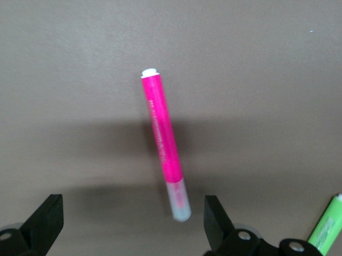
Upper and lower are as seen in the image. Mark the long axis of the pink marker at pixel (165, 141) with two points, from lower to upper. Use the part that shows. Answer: (183, 221) and (149, 68)
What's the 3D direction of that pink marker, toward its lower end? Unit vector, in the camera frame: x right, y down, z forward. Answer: (0.20, 0.95, 0.22)
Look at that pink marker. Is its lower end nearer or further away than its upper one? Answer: further away
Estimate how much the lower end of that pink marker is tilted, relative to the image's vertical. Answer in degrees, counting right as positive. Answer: 13
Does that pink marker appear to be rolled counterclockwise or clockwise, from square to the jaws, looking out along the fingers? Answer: counterclockwise
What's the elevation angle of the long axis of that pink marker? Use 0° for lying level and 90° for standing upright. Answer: 2 degrees
